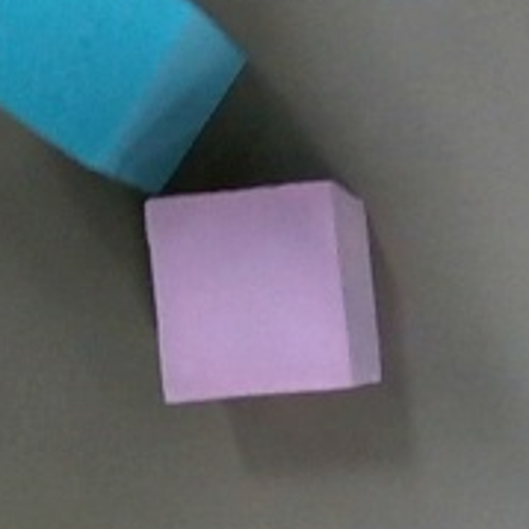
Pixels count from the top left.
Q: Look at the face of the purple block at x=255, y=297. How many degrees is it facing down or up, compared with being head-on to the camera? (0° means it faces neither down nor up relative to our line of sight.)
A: Up by 3°.
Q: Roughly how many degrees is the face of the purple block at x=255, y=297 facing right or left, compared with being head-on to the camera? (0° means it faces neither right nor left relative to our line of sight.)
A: Left by 16°.
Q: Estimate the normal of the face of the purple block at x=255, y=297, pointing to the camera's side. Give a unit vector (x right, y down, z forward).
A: (-0.26, -0.08, -0.96)
